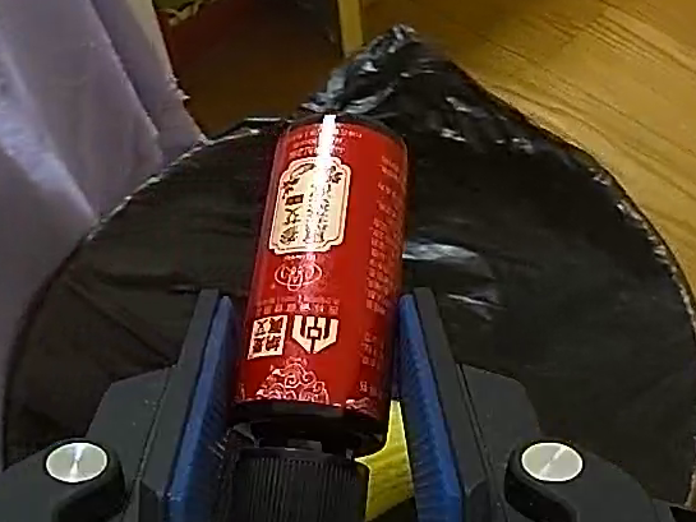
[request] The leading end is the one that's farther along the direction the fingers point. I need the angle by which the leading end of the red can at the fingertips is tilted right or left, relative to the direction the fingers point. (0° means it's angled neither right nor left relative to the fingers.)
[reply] right by 8°
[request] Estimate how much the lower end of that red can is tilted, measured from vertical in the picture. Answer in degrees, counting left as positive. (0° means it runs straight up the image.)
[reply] 7
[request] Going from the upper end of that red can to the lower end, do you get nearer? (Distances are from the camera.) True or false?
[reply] true
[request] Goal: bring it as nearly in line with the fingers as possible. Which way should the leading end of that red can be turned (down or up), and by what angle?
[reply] turn it down by 37°
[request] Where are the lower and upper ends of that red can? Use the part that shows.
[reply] (x=308, y=447) and (x=347, y=117)
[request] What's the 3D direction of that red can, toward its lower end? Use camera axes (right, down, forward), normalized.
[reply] [-0.09, 0.88, -0.47]
